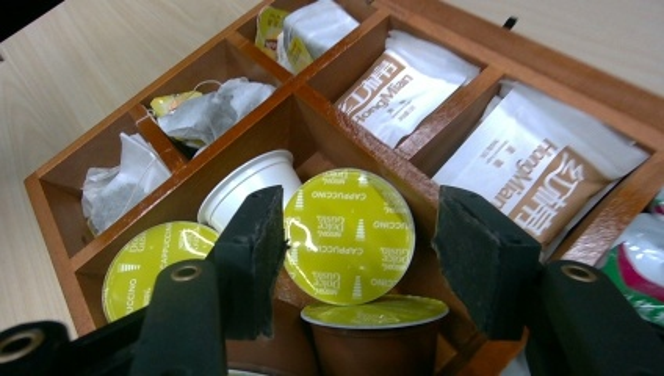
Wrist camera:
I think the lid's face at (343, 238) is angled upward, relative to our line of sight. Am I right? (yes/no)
yes
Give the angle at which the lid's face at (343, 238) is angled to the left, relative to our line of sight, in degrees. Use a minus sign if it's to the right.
11
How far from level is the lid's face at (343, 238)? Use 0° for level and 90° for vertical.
6°
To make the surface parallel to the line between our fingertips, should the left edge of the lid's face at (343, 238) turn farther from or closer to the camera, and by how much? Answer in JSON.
{"turn": "closer", "degrees": 13}
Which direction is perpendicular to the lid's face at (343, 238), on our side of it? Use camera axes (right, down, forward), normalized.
[-0.22, -0.35, -0.91]
